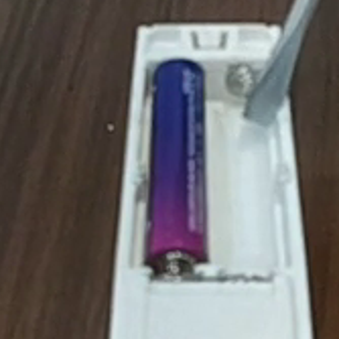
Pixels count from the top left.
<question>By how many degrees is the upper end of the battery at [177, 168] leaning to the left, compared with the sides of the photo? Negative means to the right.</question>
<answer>1</answer>
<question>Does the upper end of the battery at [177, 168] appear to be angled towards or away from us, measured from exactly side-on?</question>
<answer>Away from us</answer>
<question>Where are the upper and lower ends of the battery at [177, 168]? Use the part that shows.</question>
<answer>[175, 59] and [179, 277]</answer>
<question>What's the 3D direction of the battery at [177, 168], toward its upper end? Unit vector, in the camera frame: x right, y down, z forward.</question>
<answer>[-0.01, -0.78, 0.62]</answer>
